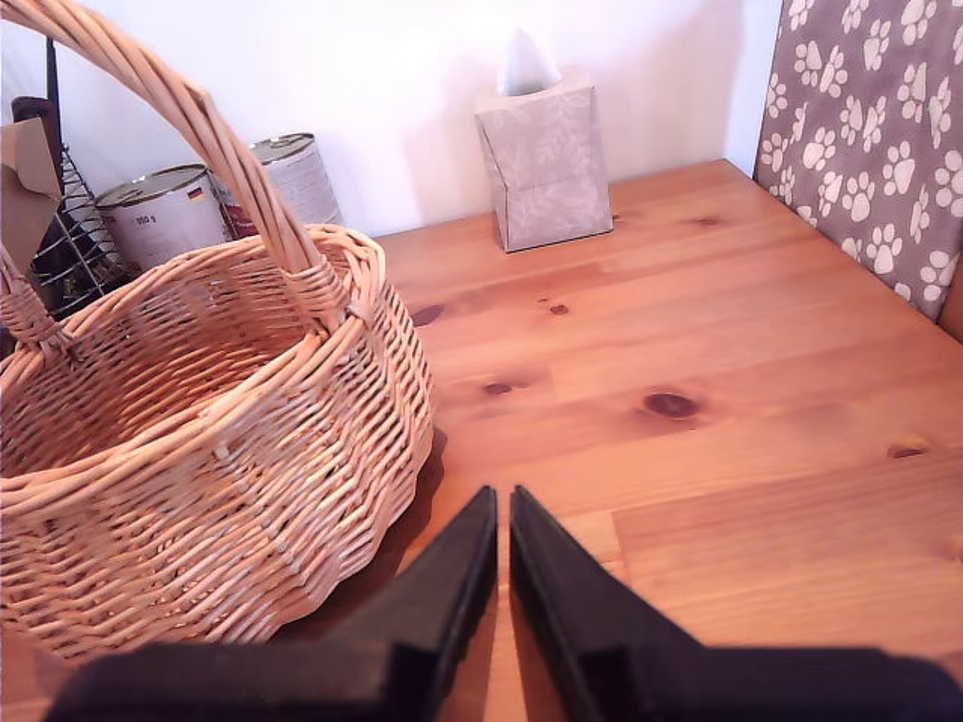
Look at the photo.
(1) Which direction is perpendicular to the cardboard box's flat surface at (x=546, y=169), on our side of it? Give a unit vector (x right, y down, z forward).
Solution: x=-0.01, y=0.56, z=-0.83
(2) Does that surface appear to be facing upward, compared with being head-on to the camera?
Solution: No
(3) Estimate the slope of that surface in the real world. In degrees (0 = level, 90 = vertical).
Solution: 87 deg
